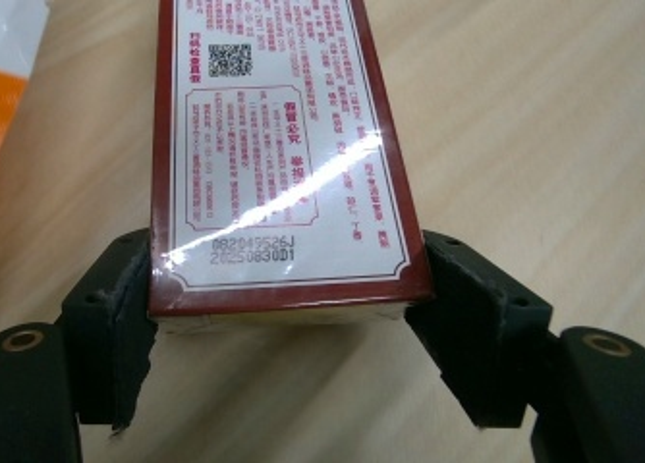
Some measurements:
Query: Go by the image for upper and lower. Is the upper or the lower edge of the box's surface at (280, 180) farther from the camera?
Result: Upper.
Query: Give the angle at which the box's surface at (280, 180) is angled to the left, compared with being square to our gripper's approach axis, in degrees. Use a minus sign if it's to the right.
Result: 2
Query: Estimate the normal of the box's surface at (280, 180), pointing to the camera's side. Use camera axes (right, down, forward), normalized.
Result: [0.13, -0.35, -0.93]
